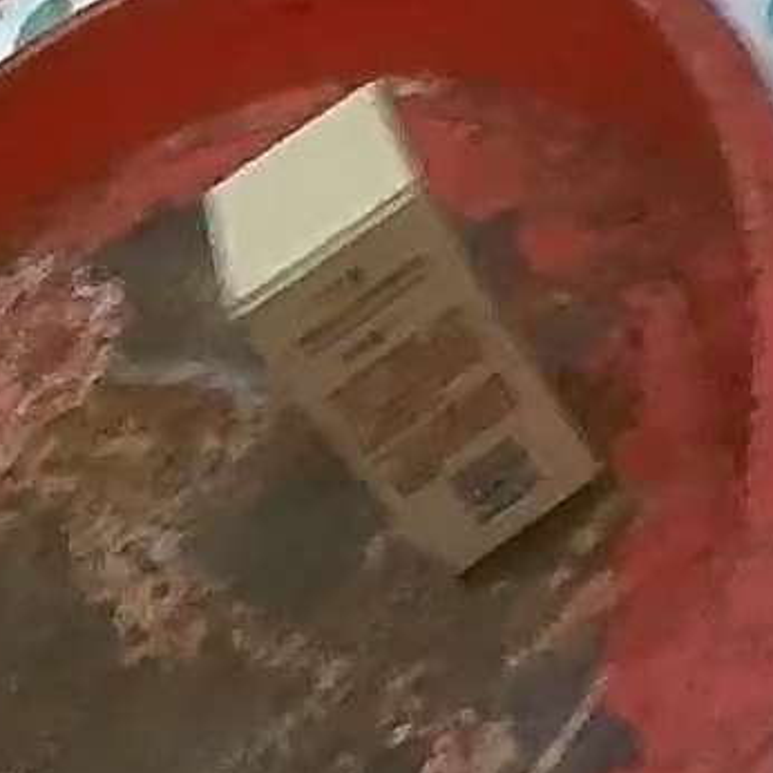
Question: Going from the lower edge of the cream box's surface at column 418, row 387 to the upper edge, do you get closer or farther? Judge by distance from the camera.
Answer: closer

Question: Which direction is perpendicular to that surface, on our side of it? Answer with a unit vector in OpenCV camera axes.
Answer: x=0.25, y=0.60, z=-0.76

